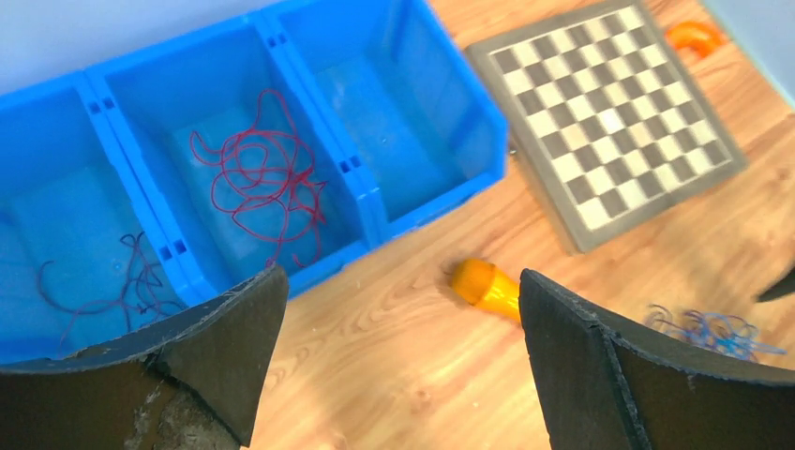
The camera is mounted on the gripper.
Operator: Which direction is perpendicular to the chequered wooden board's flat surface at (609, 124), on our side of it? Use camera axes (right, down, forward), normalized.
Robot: (0.14, -0.25, -0.96)
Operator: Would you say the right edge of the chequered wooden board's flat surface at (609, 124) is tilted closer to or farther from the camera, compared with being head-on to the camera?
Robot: farther from the camera
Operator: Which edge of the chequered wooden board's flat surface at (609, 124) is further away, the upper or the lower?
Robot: the upper edge
